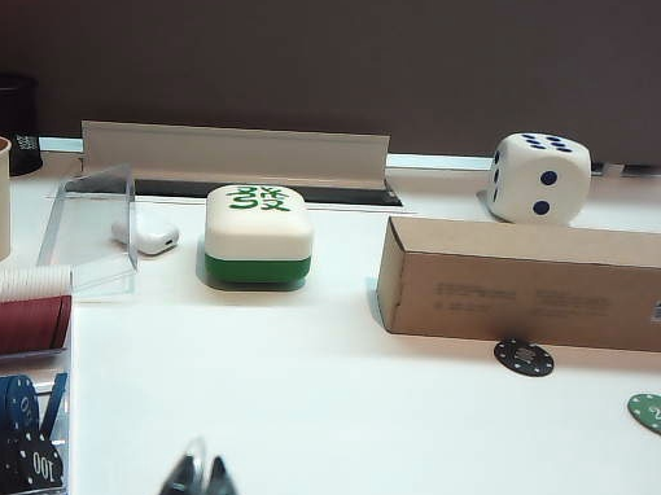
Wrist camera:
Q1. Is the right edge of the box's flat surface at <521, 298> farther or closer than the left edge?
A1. Farther

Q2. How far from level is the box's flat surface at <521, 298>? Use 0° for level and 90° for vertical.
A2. 87°

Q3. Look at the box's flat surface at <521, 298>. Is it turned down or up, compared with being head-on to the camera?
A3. Down

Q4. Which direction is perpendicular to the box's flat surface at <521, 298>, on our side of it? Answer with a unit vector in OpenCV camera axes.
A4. [0.07, 0.41, -0.91]

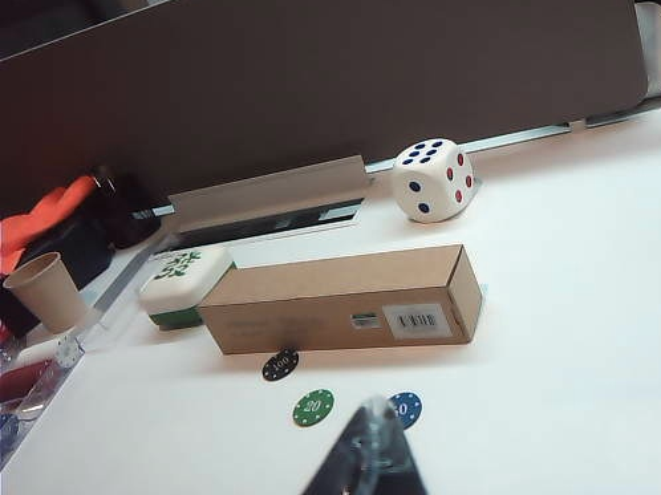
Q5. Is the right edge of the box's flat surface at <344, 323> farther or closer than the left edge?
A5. Closer

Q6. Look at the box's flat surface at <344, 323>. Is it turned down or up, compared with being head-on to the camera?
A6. Down

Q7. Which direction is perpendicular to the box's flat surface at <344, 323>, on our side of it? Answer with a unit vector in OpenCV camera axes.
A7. [-0.41, 0.57, -0.72]

